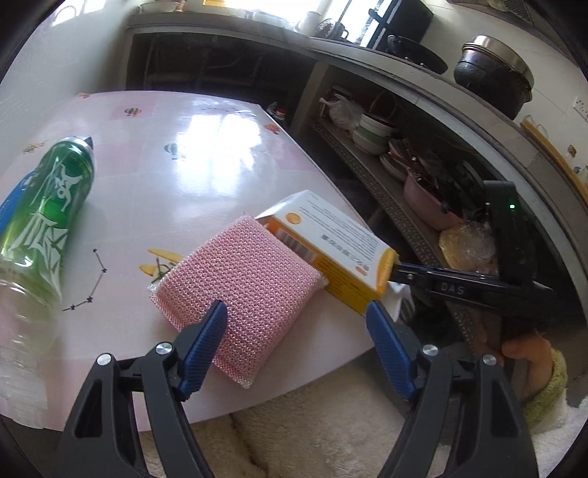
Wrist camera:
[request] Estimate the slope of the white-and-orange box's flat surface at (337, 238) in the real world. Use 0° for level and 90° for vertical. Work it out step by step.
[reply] Normal (right, down, forward): x=0.32, y=-0.66, z=-0.68
Up: x=0.34, y=-0.65, z=-0.68
Result: 1 degree
